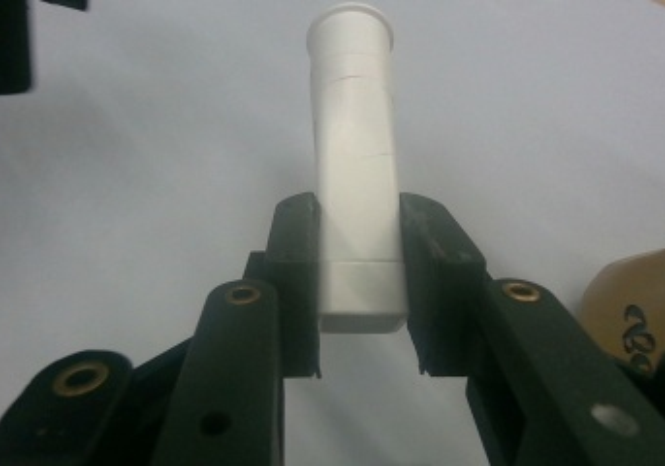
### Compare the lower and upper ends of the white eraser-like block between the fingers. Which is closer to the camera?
Lower

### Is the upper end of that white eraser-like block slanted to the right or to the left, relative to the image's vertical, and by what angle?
4 deg left

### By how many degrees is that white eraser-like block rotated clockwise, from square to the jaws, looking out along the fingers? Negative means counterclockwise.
-2

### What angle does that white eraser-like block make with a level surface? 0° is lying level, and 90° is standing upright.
8 deg

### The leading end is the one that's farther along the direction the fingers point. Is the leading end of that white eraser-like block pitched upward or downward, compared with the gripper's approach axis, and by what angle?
48 deg up

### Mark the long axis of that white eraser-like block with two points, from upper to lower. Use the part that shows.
x=347, y=4 and x=368, y=332

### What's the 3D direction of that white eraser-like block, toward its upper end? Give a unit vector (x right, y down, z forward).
x=-0.03, y=-0.91, z=0.40

